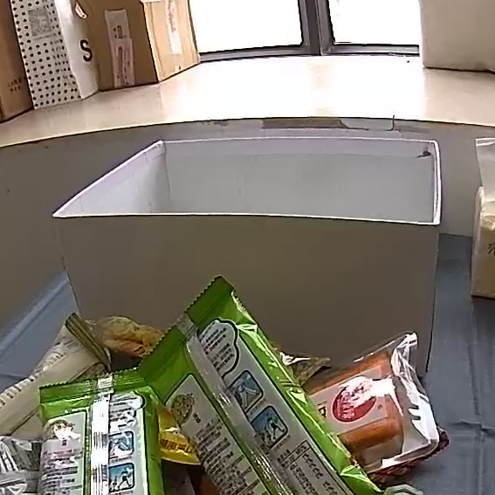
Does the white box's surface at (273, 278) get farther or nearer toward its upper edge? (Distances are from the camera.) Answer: nearer
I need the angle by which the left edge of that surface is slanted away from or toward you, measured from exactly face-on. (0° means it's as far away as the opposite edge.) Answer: away by 18°
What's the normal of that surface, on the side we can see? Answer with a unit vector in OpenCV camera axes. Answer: [-0.30, 0.46, -0.84]
